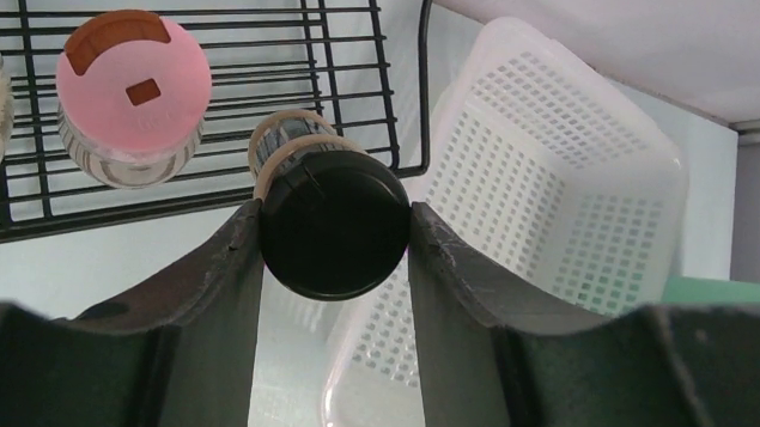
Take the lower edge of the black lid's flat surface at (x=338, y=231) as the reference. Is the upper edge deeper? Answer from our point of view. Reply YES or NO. NO
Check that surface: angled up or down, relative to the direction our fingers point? up
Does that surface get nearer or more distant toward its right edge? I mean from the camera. more distant
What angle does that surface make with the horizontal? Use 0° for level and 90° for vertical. 20°
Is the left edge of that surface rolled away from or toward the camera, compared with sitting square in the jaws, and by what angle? 9° toward
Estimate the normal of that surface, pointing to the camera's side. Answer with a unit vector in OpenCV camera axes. [0.22, 0.27, -0.94]
